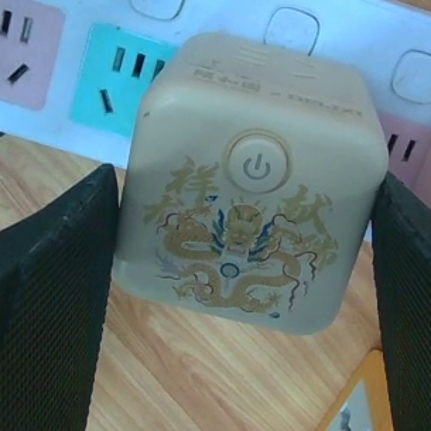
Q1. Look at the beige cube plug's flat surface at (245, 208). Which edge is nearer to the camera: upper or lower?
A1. the upper edge

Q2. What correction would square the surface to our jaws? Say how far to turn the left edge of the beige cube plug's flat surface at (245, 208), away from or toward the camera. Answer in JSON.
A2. {"turn": "away", "degrees": 2}

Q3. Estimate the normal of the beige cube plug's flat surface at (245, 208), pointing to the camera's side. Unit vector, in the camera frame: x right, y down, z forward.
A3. [-0.06, 0.42, -0.91]

